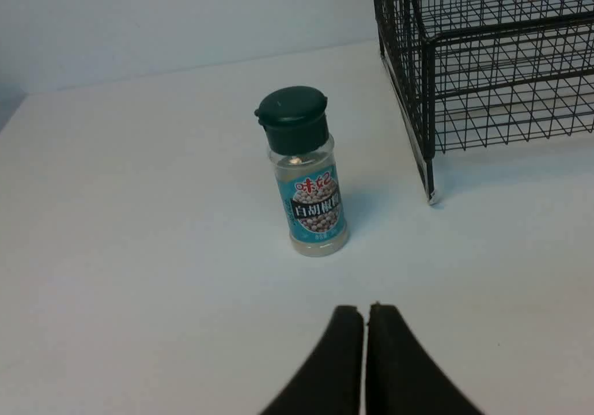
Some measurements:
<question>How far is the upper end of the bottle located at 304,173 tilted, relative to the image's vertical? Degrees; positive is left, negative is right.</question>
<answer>12</answer>
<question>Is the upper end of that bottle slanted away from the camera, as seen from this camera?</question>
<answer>Nope.</answer>
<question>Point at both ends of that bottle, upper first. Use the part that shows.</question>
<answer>286,87 and 321,256</answer>
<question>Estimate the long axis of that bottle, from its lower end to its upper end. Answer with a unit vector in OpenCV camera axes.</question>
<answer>x=-0.19, y=-0.81, z=-0.55</answer>
